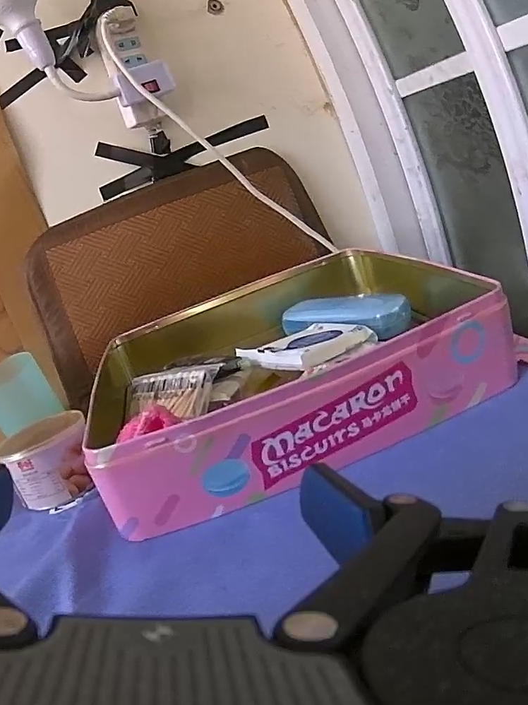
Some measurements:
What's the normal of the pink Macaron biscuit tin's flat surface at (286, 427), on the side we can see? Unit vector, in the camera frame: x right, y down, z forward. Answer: x=0.21, y=0.27, z=-0.94
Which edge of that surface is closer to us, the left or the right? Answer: The left edge.
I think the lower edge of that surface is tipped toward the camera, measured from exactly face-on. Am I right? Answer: No.
